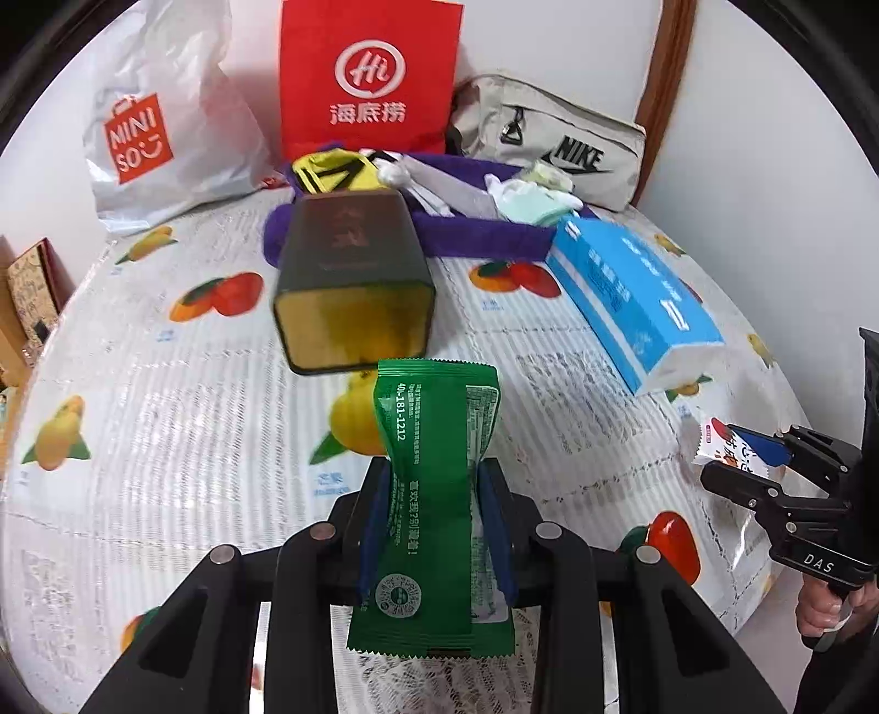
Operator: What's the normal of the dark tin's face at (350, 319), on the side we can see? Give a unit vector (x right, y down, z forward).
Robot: x=0.22, y=0.76, z=-0.62
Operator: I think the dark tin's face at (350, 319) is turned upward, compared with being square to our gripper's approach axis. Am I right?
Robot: Nope
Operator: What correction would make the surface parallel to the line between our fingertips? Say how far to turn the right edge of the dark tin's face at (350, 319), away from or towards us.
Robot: Turn it 12° towards us
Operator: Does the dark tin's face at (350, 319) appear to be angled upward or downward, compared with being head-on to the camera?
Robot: Downward
